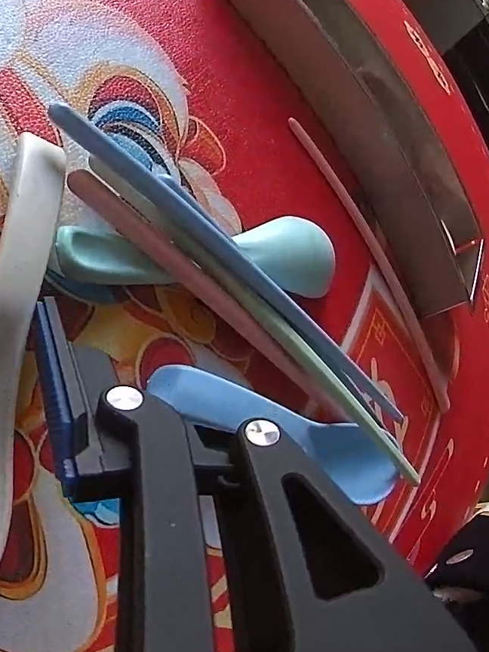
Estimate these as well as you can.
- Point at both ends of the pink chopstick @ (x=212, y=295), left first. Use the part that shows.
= (x=70, y=173) and (x=345, y=421)
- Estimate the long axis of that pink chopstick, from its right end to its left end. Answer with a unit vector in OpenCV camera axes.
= [-0.63, -0.56, -0.54]
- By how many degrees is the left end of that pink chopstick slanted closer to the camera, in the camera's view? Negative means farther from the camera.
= 32
